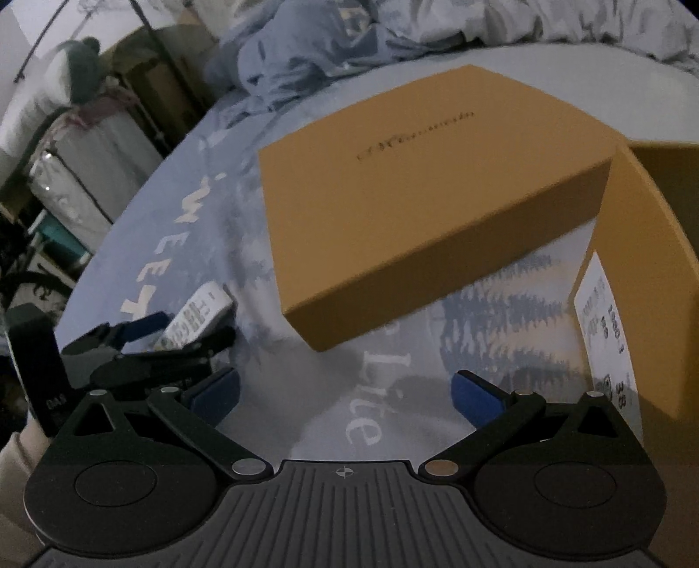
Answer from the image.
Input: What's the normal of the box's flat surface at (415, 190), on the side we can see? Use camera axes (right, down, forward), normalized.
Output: (-0.33, -0.57, -0.75)
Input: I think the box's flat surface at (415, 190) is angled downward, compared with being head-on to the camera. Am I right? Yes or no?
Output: no
